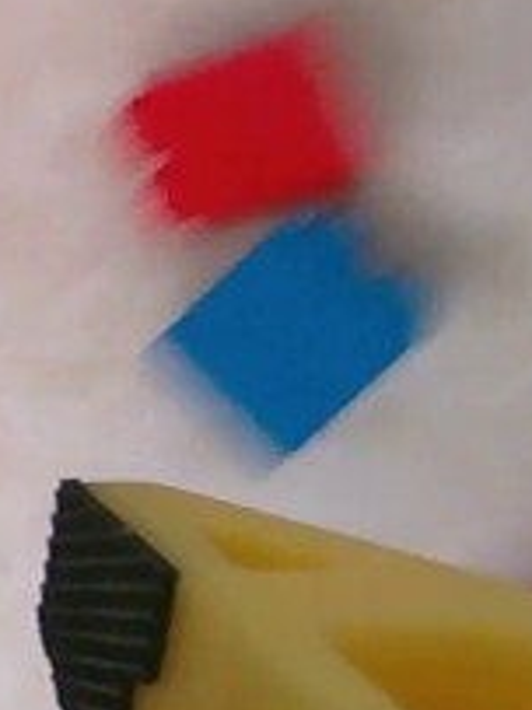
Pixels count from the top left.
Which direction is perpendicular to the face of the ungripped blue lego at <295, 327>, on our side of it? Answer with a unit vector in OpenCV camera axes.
x=-0.06, y=-0.05, z=-1.00
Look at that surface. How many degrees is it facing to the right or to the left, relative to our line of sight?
2 degrees left
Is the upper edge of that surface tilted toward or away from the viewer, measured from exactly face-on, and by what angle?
4 degrees away
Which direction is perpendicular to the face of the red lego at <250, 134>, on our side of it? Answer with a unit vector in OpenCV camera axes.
x=-0.08, y=-0.05, z=-1.00
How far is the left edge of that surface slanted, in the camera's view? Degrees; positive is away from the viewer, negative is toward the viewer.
5
